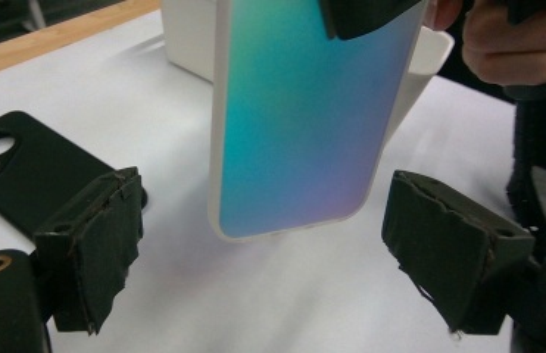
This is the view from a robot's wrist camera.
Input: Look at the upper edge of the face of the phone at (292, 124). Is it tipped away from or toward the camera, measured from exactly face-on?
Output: toward
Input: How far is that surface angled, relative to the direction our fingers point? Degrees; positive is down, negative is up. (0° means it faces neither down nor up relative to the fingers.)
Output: 11
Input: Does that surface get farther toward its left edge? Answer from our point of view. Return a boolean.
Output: false
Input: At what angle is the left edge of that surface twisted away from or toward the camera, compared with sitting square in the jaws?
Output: 21° toward
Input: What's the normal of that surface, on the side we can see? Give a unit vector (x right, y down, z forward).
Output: x=0.46, y=0.46, z=-0.76
